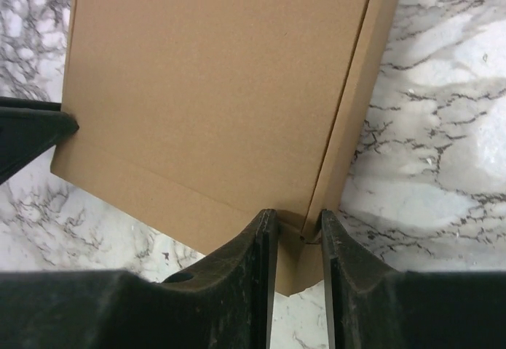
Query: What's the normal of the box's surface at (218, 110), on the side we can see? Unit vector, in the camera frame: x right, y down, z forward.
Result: [-0.55, 0.06, -0.83]
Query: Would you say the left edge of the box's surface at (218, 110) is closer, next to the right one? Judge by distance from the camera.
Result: No.
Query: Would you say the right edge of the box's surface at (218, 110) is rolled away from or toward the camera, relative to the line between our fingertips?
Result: Toward.
